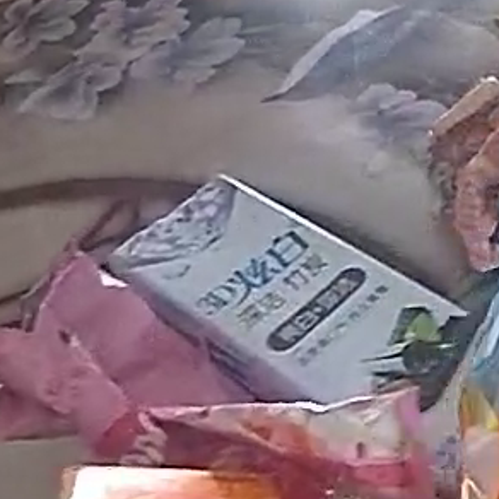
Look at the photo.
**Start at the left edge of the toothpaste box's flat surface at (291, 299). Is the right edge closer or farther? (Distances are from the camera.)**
Closer

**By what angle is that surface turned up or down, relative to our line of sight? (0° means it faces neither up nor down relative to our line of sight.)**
Up by 47 degrees

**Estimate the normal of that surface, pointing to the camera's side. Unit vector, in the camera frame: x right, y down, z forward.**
[-0.21, -0.75, -0.63]

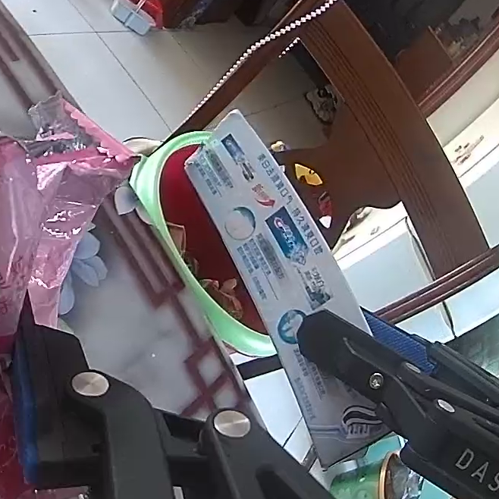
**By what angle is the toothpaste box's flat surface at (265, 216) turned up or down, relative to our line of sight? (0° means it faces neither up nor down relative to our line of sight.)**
Up by 10 degrees

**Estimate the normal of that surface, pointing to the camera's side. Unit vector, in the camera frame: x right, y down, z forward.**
[-0.14, -0.12, -0.98]

